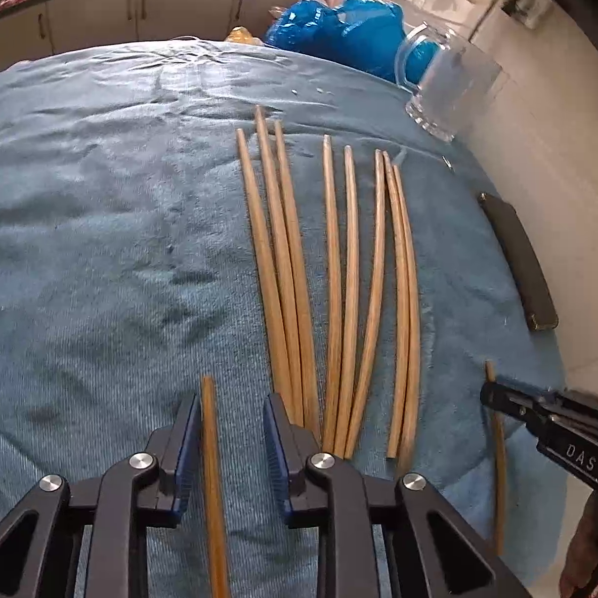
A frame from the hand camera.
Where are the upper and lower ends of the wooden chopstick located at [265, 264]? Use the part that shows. [239, 128] and [284, 403]
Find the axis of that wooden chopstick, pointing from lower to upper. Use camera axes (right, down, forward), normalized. (-0.17, -0.91, 0.37)
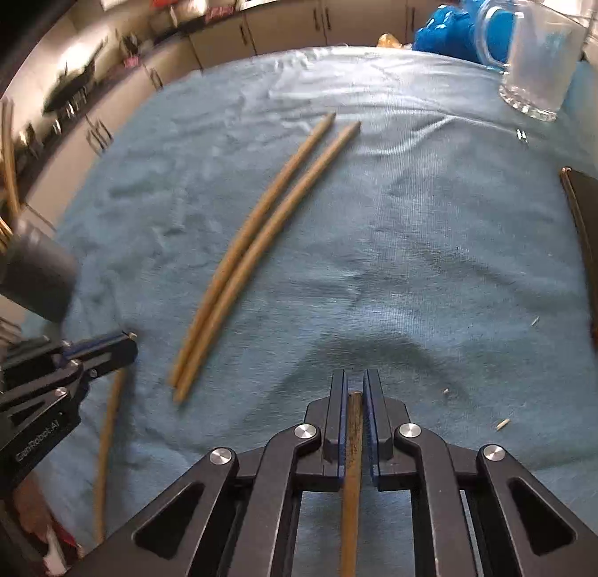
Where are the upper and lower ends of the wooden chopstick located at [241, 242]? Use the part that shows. [335, 113] and [172, 385]
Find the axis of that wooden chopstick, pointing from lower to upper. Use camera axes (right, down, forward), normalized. (0.42, -0.87, 0.25)
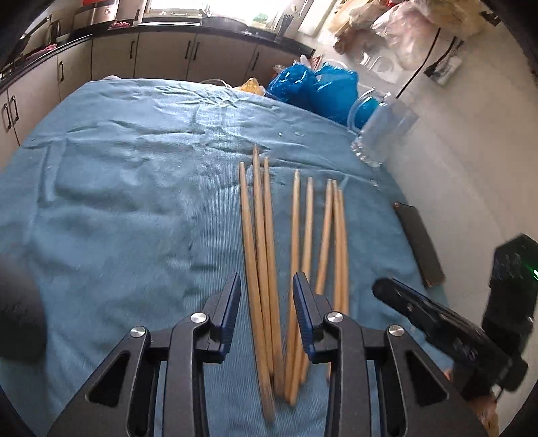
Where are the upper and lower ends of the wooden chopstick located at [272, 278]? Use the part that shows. [264, 157] and [280, 397]
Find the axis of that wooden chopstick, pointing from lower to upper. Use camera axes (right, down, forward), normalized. (-0.05, -0.81, 0.59)
